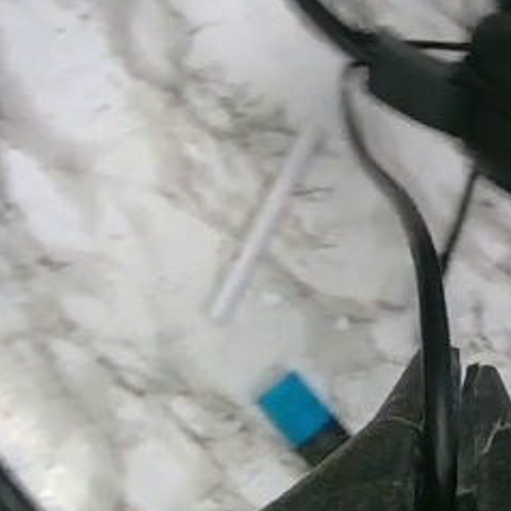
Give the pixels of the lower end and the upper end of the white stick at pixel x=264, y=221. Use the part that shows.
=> x=214, y=321 and x=313, y=124
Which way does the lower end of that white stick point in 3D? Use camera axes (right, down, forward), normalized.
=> (-0.43, 0.89, -0.14)
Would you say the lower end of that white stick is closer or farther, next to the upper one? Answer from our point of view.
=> Closer
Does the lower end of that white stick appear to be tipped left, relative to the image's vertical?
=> Yes
